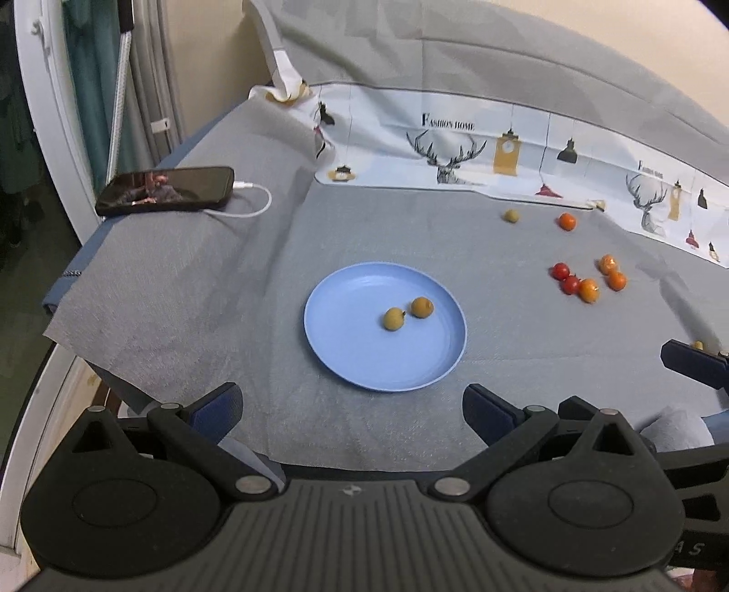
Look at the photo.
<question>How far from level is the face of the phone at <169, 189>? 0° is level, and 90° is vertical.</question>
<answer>9°</answer>
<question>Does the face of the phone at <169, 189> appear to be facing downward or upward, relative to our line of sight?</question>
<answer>up</answer>
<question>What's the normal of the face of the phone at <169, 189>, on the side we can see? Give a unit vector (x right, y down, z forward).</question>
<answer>(0.21, -0.64, -0.74)</answer>
